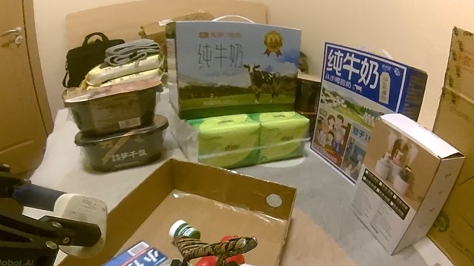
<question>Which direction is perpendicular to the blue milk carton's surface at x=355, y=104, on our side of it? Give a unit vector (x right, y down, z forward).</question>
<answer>[-0.91, 0.12, -0.41]</answer>
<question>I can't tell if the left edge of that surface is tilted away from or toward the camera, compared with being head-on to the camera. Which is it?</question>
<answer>away from the camera</answer>
